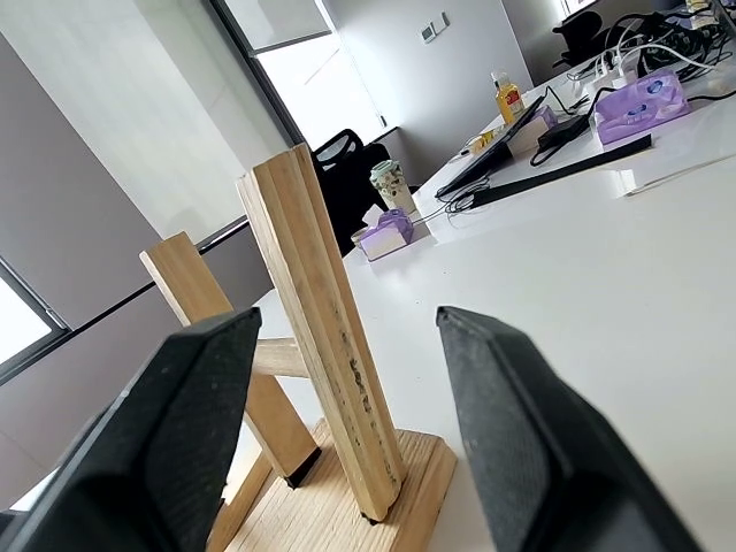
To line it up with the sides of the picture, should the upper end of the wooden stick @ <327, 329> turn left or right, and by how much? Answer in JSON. {"turn": "right", "degrees": 18}
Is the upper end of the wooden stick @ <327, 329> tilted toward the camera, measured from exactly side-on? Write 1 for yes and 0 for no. 1
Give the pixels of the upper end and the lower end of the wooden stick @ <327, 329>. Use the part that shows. <270, 154> and <387, 517>
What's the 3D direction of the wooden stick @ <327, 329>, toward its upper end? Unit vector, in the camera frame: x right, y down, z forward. [-0.25, -0.93, -0.25]
